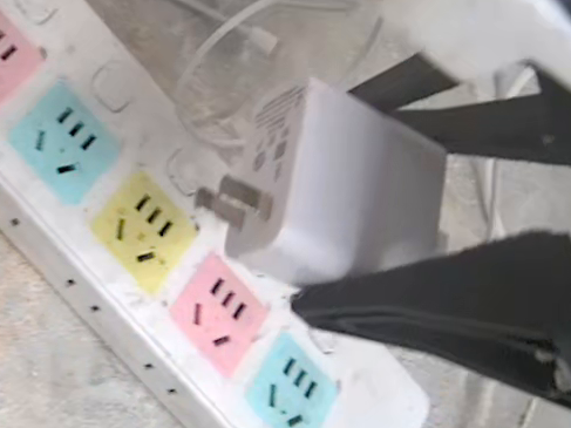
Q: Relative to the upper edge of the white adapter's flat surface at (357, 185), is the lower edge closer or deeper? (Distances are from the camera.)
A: closer
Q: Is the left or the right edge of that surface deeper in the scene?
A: right
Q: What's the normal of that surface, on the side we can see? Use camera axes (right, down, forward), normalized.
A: [0.60, -0.18, -0.78]
